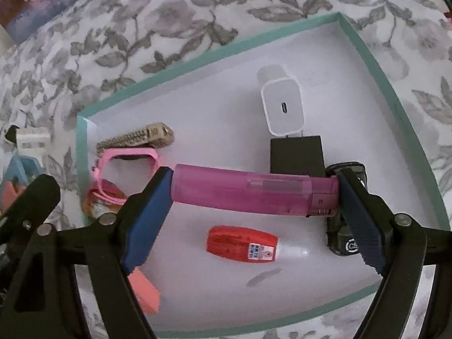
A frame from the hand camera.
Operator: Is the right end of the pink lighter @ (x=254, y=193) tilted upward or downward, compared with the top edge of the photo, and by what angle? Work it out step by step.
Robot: Ends: right (x=338, y=197); left (x=171, y=182)
Result: Down by 5 deg.
